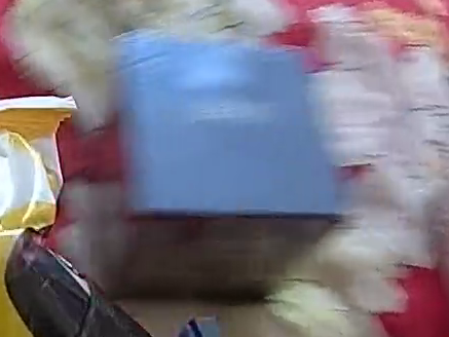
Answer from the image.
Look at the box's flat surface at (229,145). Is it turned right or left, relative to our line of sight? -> right
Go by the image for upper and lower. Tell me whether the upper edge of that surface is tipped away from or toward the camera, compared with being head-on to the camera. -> away from the camera
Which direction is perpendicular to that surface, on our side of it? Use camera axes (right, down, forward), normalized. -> (0.32, -0.52, -0.80)
